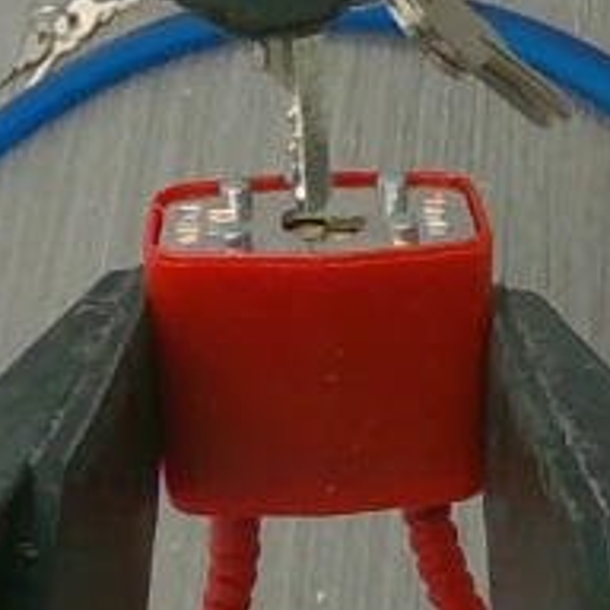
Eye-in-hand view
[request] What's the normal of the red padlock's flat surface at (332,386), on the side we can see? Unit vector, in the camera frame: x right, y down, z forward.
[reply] x=0.03, y=0.43, z=-0.90
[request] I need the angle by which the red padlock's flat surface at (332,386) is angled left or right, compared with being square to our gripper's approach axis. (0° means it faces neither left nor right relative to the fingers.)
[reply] 3 deg right
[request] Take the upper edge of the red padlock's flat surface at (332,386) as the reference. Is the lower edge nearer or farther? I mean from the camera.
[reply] farther
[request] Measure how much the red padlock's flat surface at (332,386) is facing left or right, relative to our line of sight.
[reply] 3 deg right
